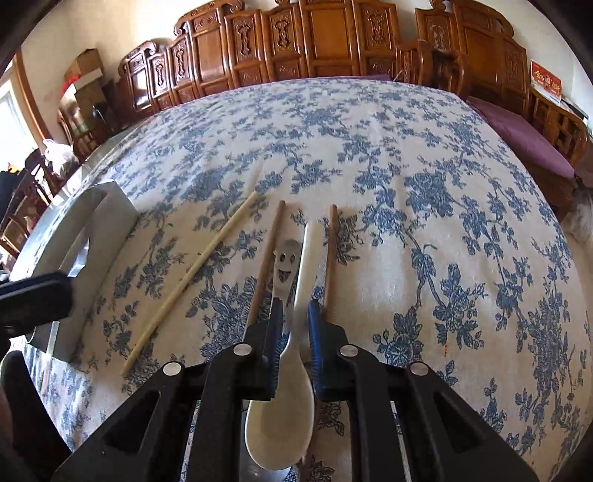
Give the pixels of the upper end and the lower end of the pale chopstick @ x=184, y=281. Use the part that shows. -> x=257, y=193 and x=122, y=376
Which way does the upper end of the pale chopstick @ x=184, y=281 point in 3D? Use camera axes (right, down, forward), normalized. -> [0.51, -0.74, 0.44]
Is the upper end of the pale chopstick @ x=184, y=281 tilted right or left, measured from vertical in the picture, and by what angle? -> 37° right
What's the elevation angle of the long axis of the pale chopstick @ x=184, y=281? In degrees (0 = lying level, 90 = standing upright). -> 2°
